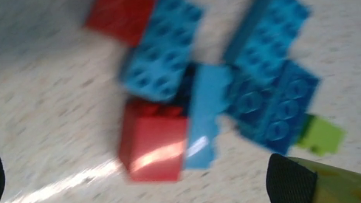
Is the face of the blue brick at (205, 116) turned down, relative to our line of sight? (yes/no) Yes.
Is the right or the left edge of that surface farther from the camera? Right.
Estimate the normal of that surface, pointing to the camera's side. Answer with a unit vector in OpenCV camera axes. [0.44, 0.24, -0.87]
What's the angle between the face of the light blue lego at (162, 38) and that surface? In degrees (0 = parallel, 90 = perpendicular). 3 deg.
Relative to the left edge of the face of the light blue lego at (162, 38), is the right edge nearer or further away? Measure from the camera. Further away.
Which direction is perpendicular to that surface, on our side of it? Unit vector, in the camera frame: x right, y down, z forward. [0.44, 0.19, -0.88]
